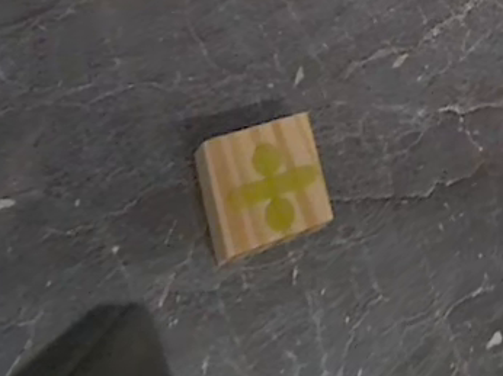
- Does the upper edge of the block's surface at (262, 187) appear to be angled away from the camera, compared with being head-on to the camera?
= yes
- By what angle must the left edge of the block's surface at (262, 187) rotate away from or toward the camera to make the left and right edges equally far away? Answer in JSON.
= {"turn": "away", "degrees": 14}
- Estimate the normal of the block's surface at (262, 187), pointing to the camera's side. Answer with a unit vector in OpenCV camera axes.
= x=0.22, y=-0.22, z=-0.95
